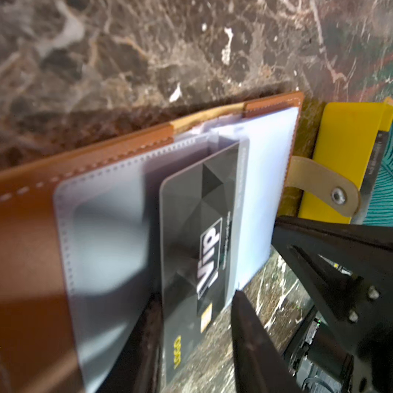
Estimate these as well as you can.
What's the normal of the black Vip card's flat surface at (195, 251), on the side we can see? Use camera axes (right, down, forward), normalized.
(0.77, 0.32, -0.54)
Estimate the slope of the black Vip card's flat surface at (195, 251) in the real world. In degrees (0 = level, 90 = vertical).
4°
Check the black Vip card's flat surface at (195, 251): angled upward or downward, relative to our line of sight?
down
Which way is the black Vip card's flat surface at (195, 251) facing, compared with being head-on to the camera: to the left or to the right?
right
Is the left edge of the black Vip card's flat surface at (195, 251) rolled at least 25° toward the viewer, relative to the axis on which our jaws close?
yep
